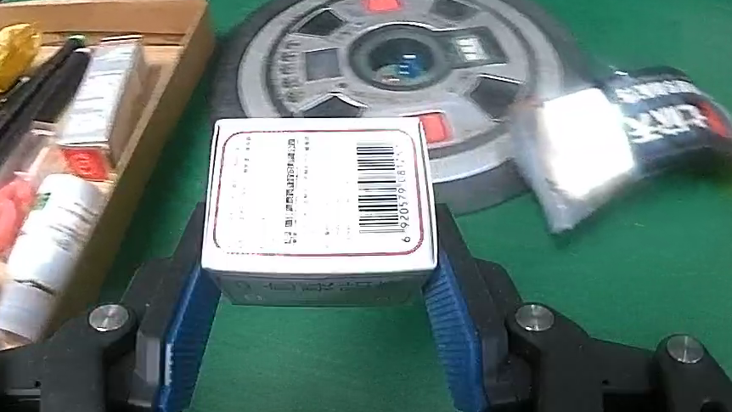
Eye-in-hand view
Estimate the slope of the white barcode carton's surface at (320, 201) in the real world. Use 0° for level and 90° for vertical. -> 14°
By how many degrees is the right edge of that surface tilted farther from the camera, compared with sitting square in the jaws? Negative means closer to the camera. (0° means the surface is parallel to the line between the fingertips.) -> -3
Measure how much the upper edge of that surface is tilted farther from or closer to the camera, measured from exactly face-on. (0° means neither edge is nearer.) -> farther from the camera by 24°
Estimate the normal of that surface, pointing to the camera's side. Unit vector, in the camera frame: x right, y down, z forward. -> x=0.02, y=-0.40, z=-0.92
